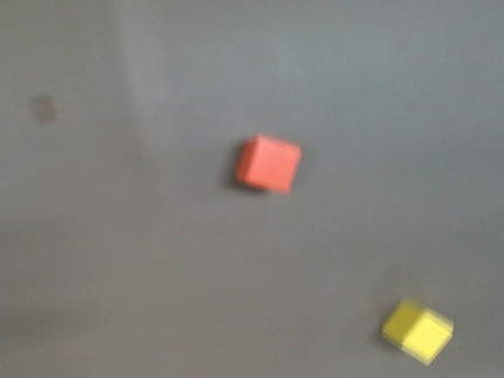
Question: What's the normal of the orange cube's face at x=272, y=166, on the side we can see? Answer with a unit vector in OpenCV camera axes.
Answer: (0.30, 0.07, -0.95)

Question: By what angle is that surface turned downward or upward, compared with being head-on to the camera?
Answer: down by 2 deg

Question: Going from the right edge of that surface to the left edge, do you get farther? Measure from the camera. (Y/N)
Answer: N

